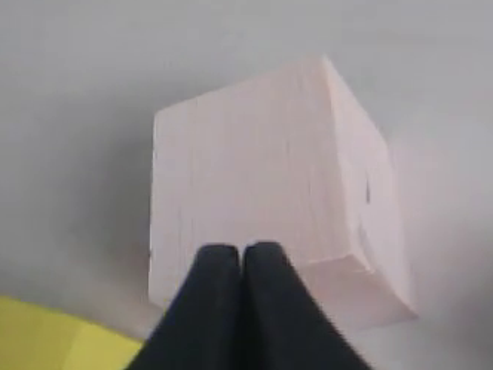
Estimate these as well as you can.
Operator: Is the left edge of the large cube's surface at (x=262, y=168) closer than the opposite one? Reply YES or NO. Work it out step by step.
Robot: Normal (right, down, forward): (-0.45, -0.40, -0.80)
Result: NO
